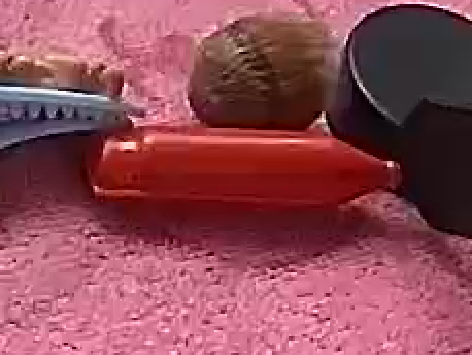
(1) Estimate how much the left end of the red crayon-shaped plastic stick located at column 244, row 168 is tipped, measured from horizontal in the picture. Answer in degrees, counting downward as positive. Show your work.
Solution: Ends: left column 90, row 160; right column 397, row 175
Result: -3
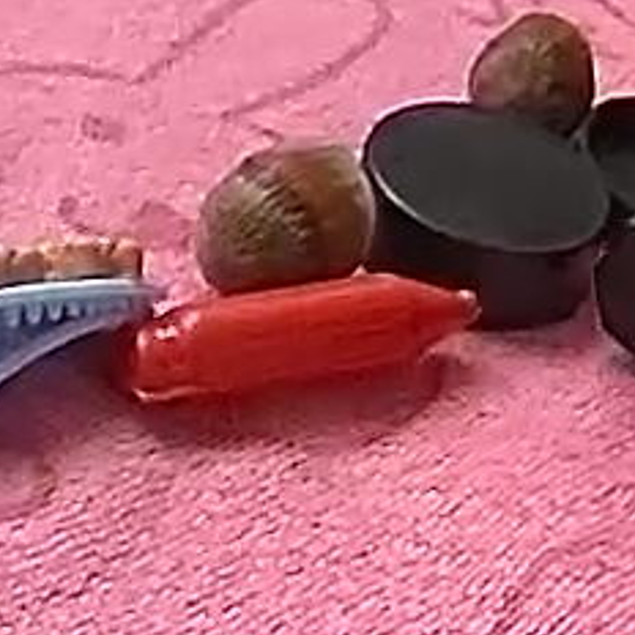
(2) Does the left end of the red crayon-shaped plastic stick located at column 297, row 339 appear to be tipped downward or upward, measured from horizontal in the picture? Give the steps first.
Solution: Ends: left column 119, row 367; right column 475, row 309
Result: Downward.
